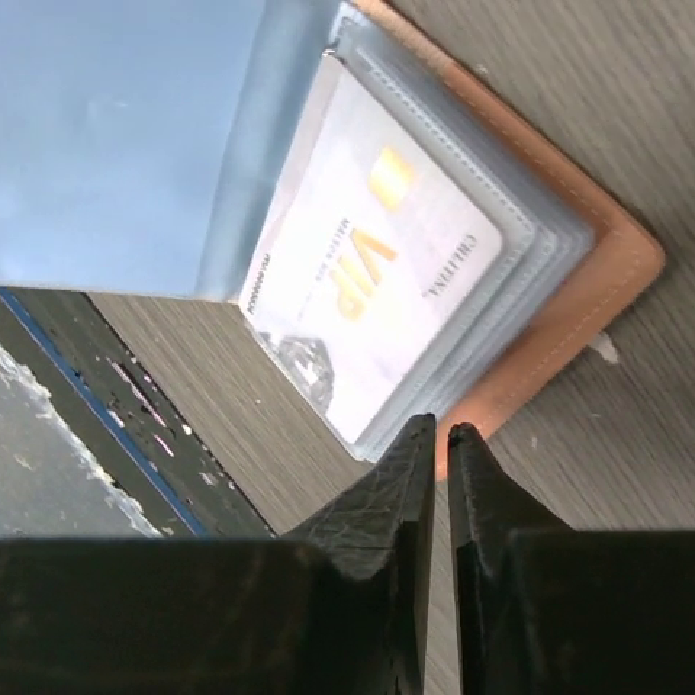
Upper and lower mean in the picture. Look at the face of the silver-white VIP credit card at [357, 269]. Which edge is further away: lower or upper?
lower
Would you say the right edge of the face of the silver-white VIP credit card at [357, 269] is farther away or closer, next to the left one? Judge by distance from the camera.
closer
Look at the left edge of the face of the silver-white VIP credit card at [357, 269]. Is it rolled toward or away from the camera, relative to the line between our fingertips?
away
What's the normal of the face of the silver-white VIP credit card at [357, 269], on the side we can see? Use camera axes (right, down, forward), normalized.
(-0.71, 0.37, -0.60)
